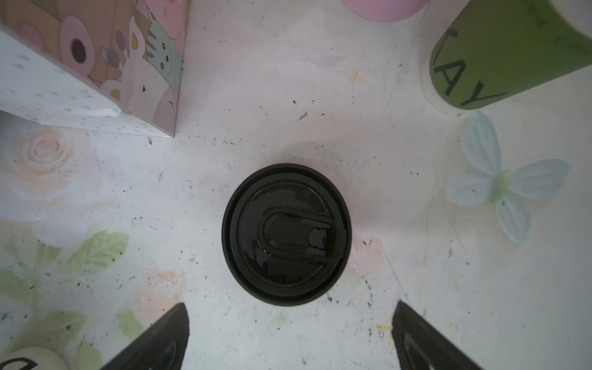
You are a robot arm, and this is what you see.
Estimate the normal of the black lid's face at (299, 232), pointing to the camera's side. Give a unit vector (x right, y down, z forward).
x=0.06, y=-0.13, z=-0.99
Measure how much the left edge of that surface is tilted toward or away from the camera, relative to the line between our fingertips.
toward by 1°
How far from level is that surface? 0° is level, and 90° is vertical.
2°
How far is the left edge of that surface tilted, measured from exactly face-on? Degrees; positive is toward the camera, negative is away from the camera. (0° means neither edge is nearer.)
4
